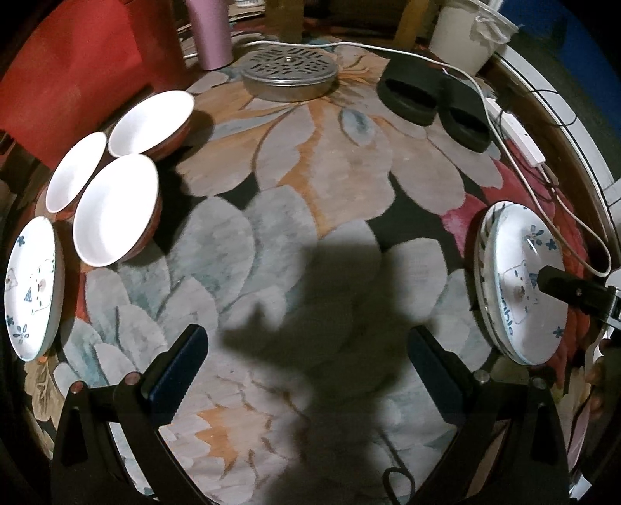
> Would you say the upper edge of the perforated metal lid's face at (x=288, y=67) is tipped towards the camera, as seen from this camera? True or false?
false
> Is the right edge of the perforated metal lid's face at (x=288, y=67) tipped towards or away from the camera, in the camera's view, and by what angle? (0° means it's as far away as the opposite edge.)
away from the camera by 2 degrees
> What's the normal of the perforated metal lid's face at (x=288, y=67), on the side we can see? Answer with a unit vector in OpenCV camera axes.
x=0.08, y=-0.34, z=-0.94
